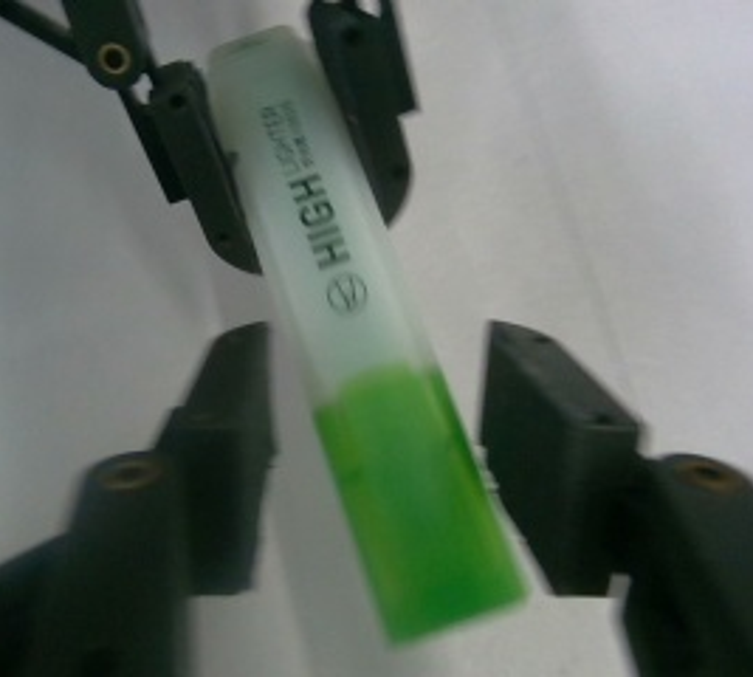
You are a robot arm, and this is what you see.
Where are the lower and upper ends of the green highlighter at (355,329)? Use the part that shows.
(459,623) and (251,35)
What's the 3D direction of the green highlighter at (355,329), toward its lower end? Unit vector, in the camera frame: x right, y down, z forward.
x=0.33, y=0.92, z=-0.19
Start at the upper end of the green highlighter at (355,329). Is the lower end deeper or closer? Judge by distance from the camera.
Closer.
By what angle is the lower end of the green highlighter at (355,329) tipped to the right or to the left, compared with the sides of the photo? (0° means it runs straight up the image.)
19 deg to the right.
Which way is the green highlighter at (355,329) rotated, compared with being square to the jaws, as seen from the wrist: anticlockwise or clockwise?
Anticlockwise.
